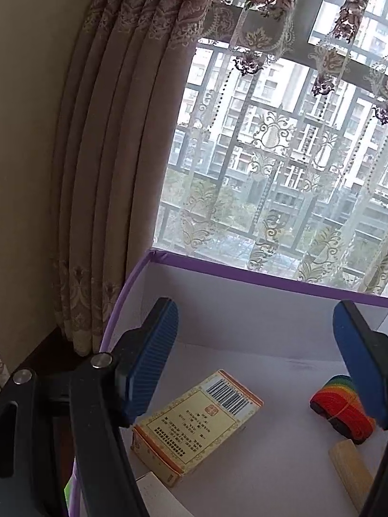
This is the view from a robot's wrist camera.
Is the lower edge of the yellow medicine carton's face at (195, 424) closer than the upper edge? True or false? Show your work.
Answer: Normal (right, down, forward): [0.24, -0.82, -0.53]
Result: true
